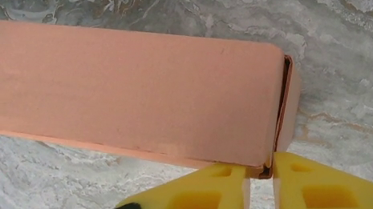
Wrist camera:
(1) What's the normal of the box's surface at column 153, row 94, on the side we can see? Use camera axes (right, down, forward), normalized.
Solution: (-0.40, -0.19, -0.90)
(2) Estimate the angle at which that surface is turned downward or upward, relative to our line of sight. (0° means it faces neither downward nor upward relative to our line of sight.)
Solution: upward by 15 degrees
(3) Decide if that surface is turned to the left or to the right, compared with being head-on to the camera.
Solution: to the left
